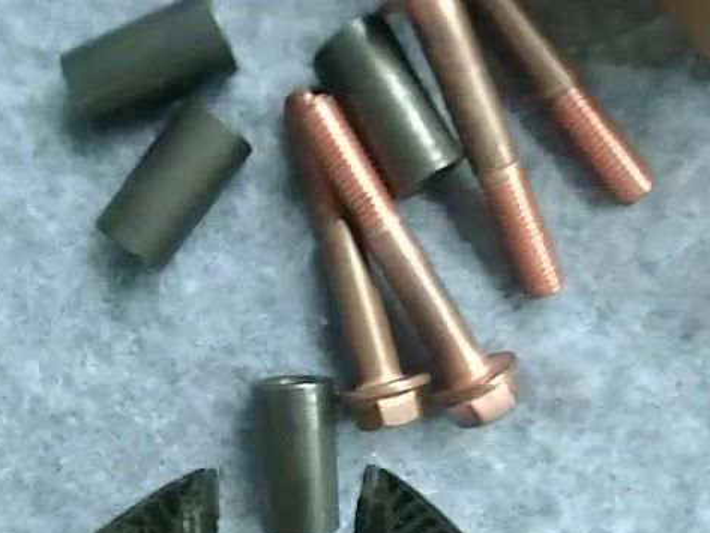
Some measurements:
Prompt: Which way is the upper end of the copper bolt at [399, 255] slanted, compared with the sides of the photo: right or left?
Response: Left

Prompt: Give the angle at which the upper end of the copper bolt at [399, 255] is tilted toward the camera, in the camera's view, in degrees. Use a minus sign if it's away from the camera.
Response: 3

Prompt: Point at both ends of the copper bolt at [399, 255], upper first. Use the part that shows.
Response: [302, 86] and [494, 420]

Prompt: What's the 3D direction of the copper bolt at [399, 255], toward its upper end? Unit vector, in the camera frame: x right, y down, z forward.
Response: x=-0.51, y=-0.86, z=-0.02

